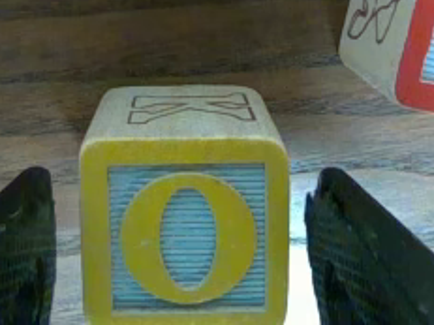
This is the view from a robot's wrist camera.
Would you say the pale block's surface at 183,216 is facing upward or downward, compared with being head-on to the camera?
down
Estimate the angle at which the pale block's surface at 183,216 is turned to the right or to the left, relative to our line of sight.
0°
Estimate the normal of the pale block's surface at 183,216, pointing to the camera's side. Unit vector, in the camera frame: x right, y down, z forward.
[0.05, 0.35, -0.94]
